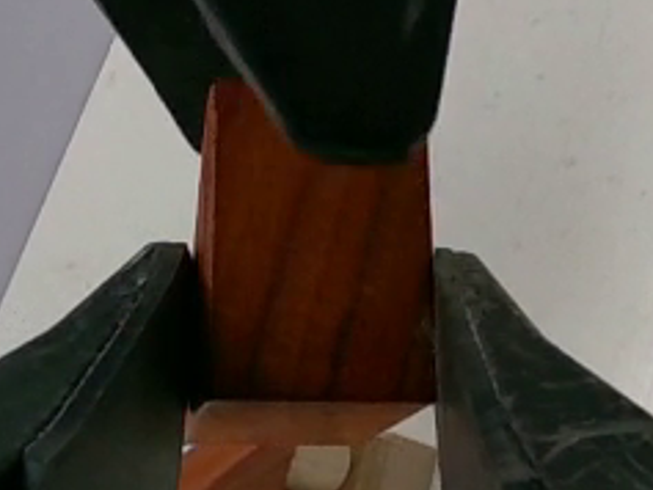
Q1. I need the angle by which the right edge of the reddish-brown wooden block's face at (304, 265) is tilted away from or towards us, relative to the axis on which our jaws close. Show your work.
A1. Normal (right, down, forward): [0.10, -0.28, -0.96]
Line between the fingertips: [1.00, 0.00, -0.04]
Result: 8° away from us

